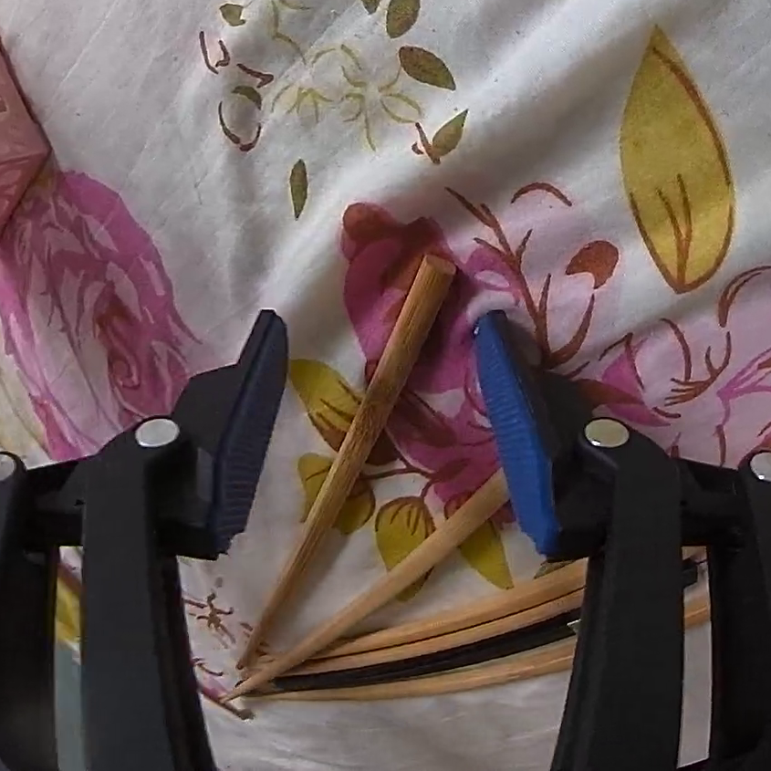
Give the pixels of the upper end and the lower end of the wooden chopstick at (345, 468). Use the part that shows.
(442, 258) and (241, 667)

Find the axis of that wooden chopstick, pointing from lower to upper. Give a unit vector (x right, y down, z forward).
[0.34, -0.75, -0.56]

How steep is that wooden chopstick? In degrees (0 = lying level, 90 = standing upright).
1°

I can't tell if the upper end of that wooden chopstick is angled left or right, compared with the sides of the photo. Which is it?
Right

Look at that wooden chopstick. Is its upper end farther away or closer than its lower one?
Closer

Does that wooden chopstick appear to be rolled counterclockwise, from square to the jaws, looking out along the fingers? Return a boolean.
False

